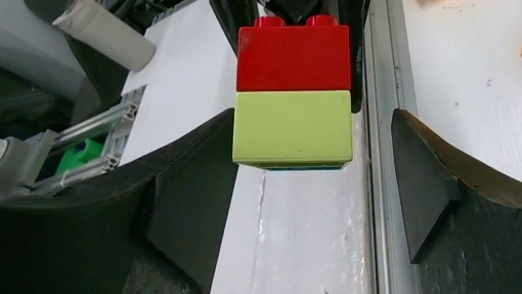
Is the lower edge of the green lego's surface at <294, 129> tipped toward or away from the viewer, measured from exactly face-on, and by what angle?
4° toward

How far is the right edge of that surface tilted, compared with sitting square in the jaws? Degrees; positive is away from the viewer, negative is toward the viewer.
1

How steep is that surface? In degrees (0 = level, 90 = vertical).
40°

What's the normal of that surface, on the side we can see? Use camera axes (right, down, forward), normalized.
x=-0.16, y=-0.04, z=-0.99

